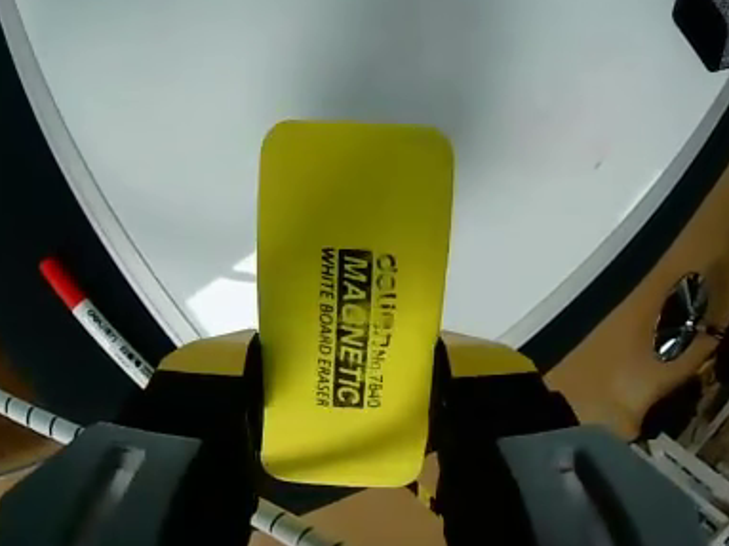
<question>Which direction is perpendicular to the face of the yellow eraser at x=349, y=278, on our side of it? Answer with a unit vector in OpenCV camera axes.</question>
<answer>[0.07, 0.11, -0.99]</answer>
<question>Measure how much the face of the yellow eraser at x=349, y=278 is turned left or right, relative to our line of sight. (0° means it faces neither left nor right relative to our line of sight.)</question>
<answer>Right by 2°.</answer>
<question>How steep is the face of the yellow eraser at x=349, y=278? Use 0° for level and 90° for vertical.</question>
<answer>10°.</answer>
